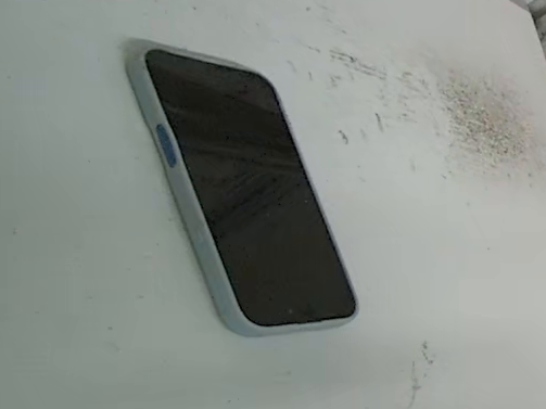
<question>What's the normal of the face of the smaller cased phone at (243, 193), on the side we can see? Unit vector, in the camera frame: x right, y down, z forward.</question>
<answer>x=0.59, y=-0.43, z=-0.68</answer>
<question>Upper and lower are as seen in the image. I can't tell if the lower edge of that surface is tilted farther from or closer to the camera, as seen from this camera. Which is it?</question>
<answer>closer to the camera</answer>
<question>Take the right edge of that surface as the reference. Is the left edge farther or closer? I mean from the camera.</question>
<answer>closer</answer>
